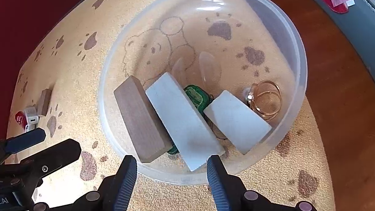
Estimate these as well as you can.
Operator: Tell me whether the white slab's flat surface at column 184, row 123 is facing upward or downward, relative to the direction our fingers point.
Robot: Up
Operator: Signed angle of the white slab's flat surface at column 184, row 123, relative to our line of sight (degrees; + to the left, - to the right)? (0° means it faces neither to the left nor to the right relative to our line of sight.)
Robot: 26
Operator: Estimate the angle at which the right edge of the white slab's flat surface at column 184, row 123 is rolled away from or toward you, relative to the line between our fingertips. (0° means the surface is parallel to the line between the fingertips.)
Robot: 29 degrees toward
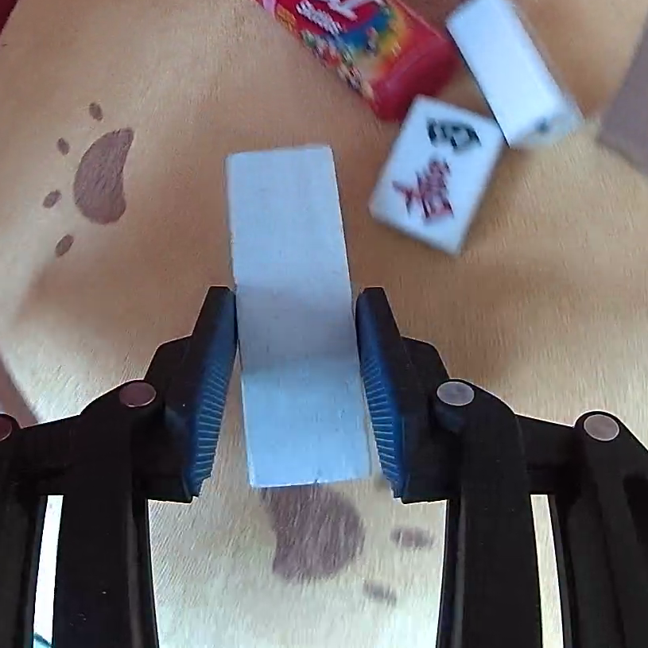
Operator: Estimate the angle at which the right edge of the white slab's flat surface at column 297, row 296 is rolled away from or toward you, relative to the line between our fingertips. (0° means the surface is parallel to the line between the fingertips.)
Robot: 3 degrees toward
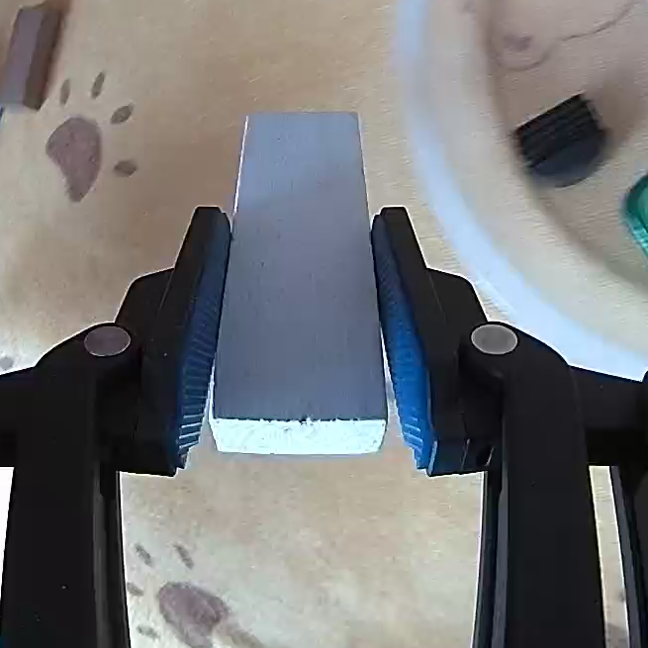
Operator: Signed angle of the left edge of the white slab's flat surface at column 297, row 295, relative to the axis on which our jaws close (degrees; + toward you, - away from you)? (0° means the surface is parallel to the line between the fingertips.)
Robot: 1
